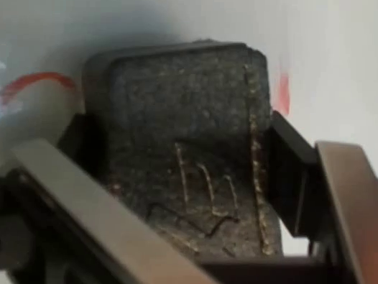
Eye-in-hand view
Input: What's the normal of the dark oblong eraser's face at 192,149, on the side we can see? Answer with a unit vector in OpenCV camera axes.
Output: x=0.36, y=0.06, z=-0.93
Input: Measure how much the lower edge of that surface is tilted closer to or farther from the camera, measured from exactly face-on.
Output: Farther by 4°.
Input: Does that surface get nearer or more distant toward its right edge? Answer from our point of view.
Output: More distant.
